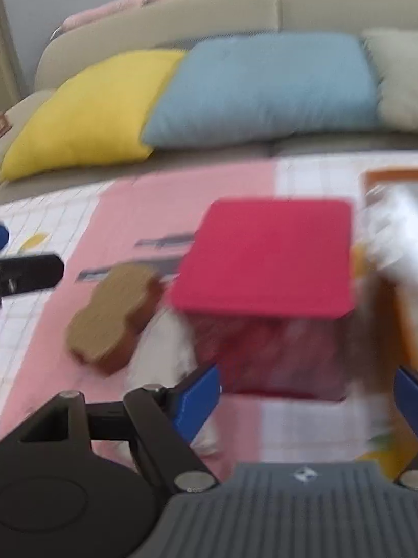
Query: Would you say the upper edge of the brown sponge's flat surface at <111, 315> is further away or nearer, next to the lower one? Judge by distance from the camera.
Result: Further away
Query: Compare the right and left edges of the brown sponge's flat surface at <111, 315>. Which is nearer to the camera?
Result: The right edge
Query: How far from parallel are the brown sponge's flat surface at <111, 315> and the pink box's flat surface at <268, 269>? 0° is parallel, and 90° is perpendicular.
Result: 2 degrees
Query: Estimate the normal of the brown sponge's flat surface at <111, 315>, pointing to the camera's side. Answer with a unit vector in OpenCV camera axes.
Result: [-0.29, -0.65, -0.70]
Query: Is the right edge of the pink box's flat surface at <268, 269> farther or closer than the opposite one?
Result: Closer
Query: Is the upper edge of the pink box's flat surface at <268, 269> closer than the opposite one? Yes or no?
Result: No
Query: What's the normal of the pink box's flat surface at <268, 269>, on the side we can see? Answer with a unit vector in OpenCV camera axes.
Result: [-0.25, -0.68, -0.69]
